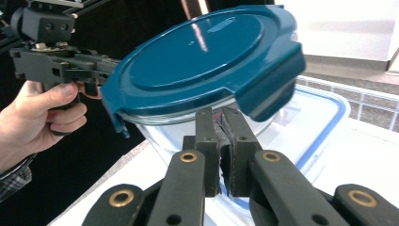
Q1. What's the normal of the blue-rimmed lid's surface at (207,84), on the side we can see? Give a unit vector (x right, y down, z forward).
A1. x=-0.34, y=-0.69, z=-0.65

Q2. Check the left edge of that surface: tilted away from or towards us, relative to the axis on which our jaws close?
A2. Away

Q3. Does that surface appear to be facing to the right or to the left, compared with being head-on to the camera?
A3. Left

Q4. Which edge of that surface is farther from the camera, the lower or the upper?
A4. Upper

